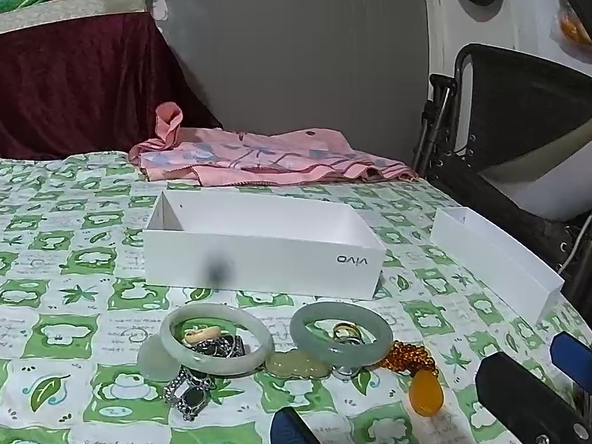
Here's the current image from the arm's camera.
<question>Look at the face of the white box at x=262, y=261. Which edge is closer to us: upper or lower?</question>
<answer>Upper</answer>
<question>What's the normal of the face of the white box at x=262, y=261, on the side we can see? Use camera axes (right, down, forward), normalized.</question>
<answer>(0.16, 0.37, -0.91)</answer>
